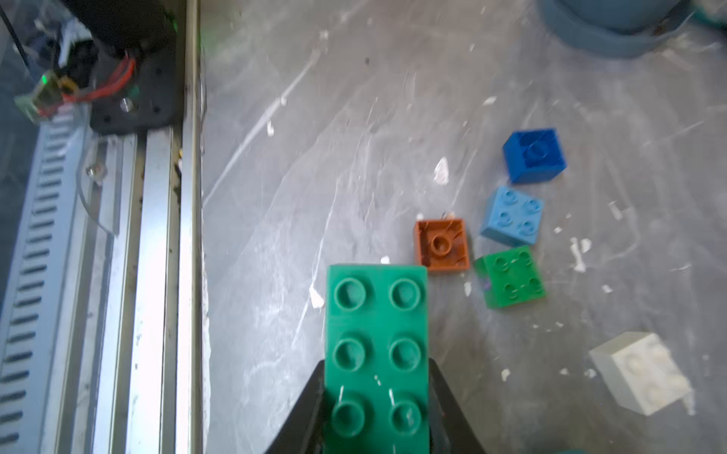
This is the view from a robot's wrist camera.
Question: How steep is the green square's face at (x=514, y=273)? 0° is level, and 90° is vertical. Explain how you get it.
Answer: Normal (right, down, forward): [-0.09, -0.31, -0.95]
Up: [-0.03, -0.33, -0.94]
Result: 3°

